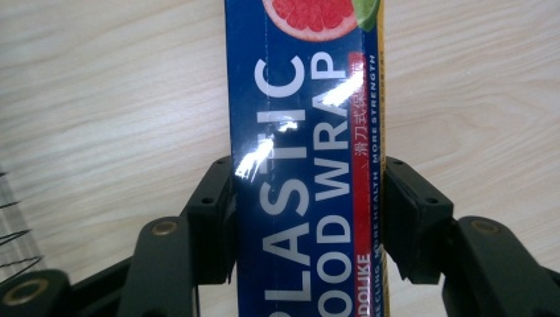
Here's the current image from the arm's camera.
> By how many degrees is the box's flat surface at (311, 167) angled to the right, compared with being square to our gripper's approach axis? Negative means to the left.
-3
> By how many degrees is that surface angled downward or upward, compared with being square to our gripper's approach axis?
18° up
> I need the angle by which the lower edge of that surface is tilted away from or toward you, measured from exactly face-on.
2° away
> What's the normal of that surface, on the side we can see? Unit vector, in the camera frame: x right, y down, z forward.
[-0.04, 0.00, -1.00]
